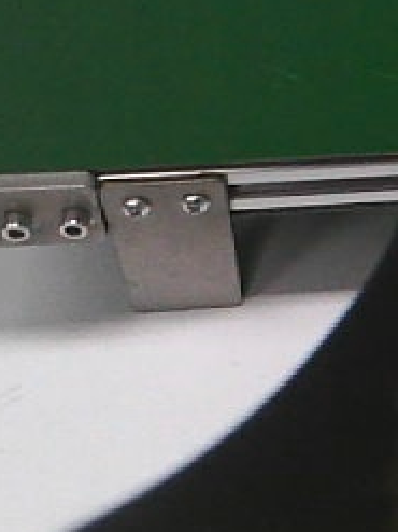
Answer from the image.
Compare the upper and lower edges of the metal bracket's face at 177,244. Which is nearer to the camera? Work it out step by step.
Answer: Normal (right, down, forward): [-0.03, 0.86, -0.51]
Result: The upper edge.
